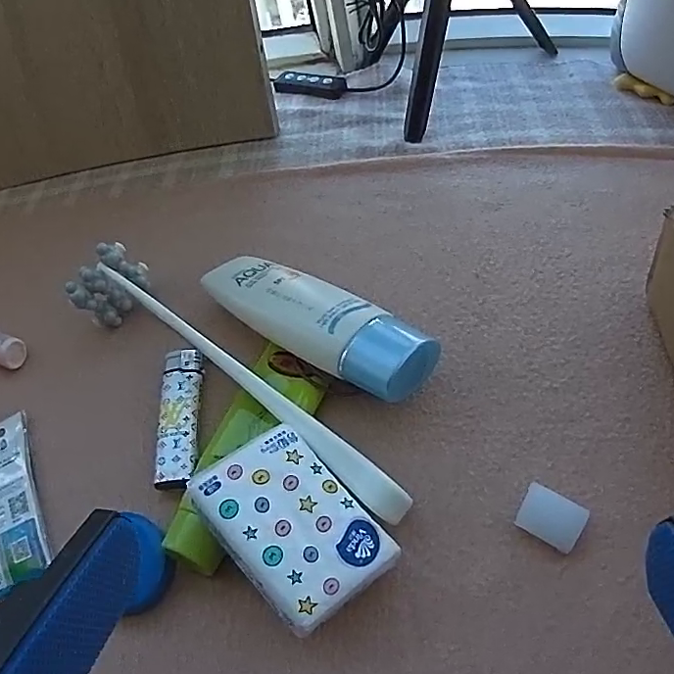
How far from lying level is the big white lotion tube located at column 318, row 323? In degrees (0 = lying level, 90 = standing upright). 4 degrees
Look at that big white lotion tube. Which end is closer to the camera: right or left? right
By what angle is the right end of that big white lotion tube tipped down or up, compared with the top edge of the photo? 29 degrees down
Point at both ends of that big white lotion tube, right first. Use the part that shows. column 427, row 382 and column 210, row 263
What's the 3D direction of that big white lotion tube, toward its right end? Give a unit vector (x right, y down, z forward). [0.72, 0.40, -0.57]
